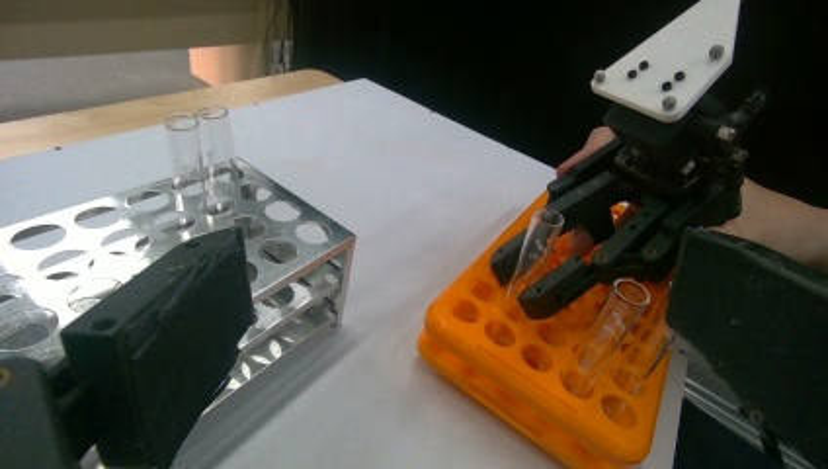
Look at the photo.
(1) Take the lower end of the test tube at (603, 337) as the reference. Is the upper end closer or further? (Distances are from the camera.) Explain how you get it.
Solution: Ends: upper (637, 282); lower (570, 392)
Axis, lower to upper (right, down, forward): x=0.05, y=-0.74, z=-0.67
Result: closer
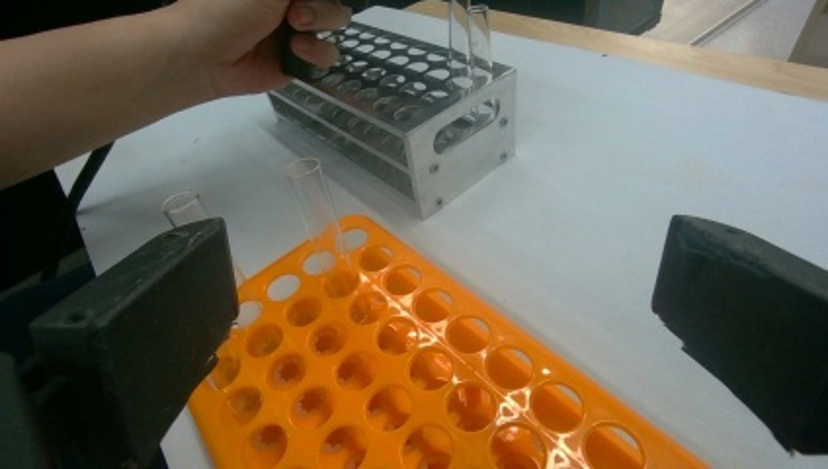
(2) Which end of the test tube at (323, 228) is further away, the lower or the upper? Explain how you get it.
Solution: Ends: lower (343, 296); upper (302, 158)
Axis, upper to lower (right, down, forward): x=0.06, y=0.71, z=0.70
Result: lower
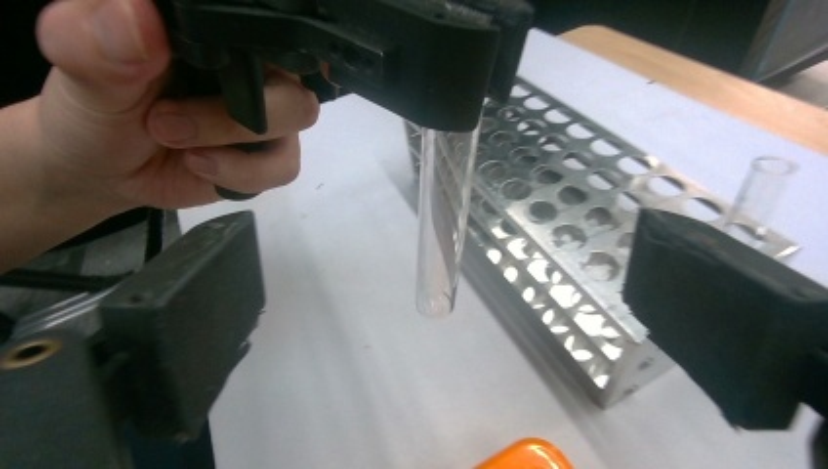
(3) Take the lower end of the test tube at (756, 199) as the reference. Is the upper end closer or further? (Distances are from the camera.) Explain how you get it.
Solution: Ends: upper (774, 156); lower (738, 240)
Axis, lower to upper (right, down, forward): x=-0.23, y=-0.70, z=-0.68
Result: closer
